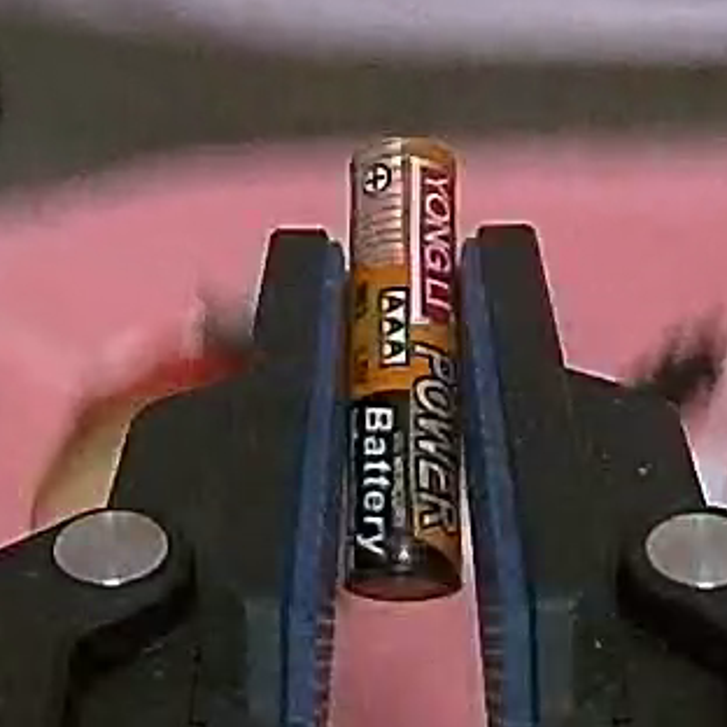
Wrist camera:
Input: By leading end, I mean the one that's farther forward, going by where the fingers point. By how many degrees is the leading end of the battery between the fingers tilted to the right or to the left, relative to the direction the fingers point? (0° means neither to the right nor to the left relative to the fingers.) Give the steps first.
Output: Ends: upper <407, 140>; lower <398, 602>
Axis, lower to upper (right, down, forward): [0.03, -0.84, 0.54]
Fingers: [0.01, -0.55, 0.84]
Result: 2° to the right
